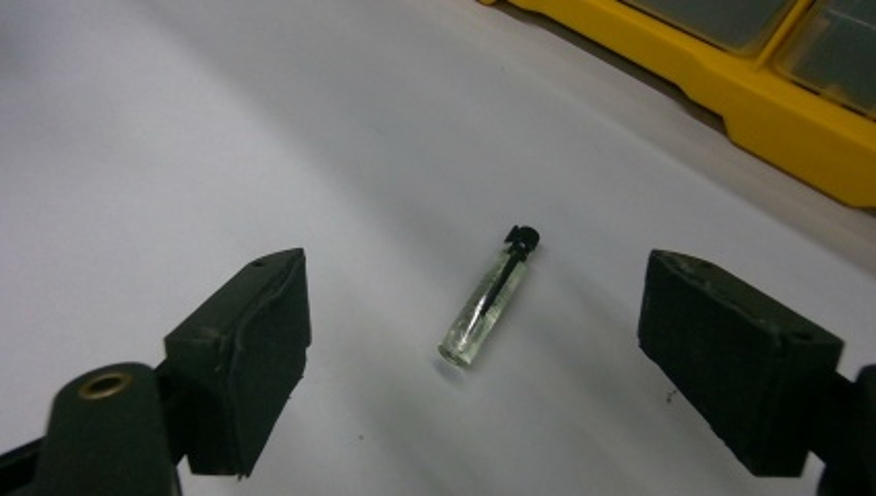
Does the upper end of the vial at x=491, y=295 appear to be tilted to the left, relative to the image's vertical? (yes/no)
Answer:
No.
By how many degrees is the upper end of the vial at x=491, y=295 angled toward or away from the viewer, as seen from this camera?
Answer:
Away by 26 degrees.
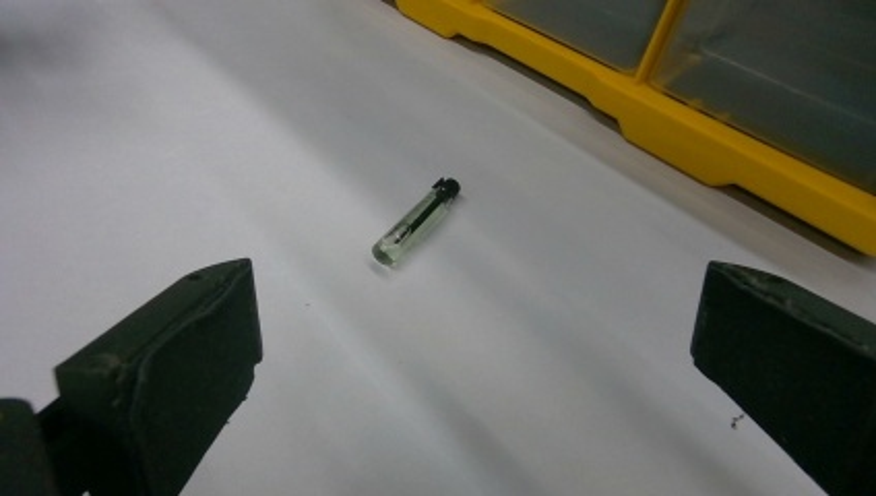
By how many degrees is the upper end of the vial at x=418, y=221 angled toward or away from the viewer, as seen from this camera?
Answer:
Away by 35 degrees.
